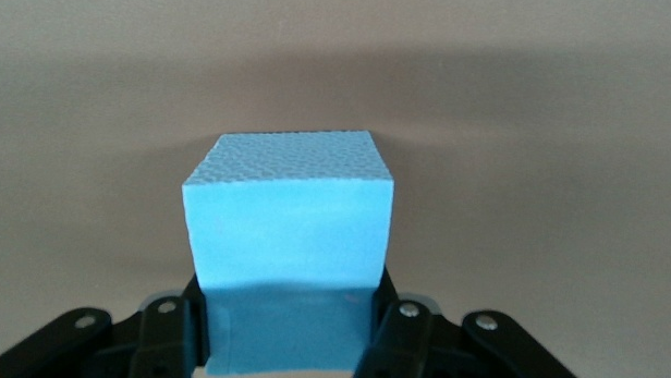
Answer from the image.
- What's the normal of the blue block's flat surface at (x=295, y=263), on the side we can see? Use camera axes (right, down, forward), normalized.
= (0.09, 0.40, -0.91)
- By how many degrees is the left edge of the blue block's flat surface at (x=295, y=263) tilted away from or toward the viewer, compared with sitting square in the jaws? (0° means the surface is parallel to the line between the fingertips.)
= 3 deg toward.
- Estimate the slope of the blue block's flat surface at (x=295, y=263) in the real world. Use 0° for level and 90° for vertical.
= 3 deg.
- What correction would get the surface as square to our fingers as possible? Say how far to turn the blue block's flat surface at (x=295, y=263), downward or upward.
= Turn it 8 deg up.
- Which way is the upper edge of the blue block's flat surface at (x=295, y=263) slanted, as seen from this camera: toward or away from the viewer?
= Toward.
